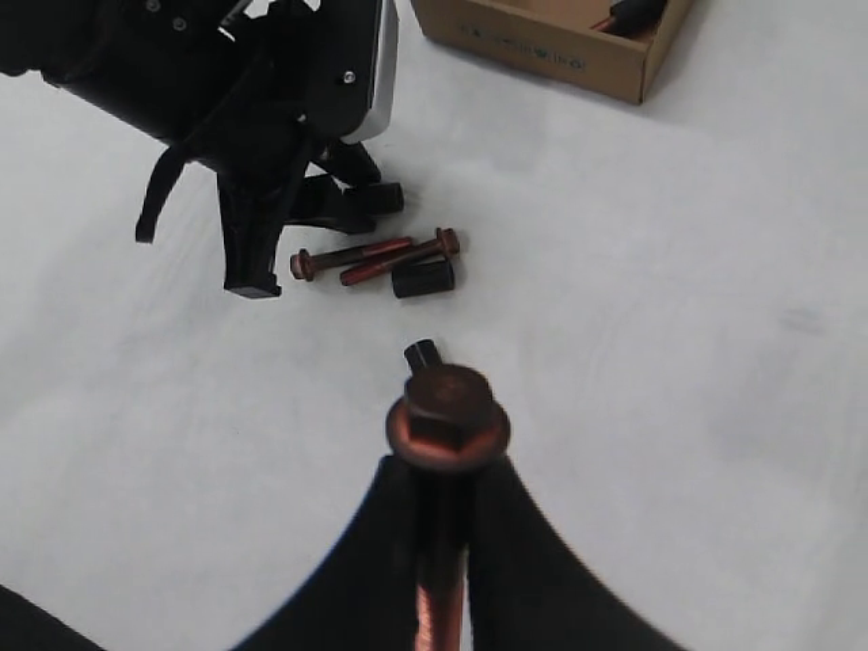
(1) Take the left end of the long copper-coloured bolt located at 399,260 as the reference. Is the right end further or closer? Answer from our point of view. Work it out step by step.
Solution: Ends: right 458,238; left 341,281
Axis, left to right (right, down, forward): [0.92, -0.31, -0.25]
Result: Closer
